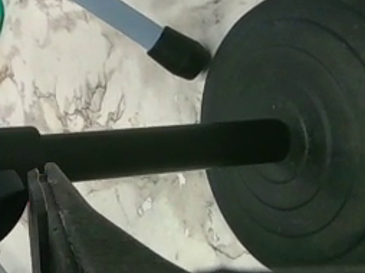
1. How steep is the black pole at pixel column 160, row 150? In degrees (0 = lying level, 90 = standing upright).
86 degrees
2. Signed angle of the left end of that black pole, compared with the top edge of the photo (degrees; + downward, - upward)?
5
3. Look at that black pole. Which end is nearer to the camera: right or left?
Left
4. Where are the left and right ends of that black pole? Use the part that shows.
column 43, row 161 and column 290, row 139
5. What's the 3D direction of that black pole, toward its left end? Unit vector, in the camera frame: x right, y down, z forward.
x=-0.79, y=0.07, z=-0.61
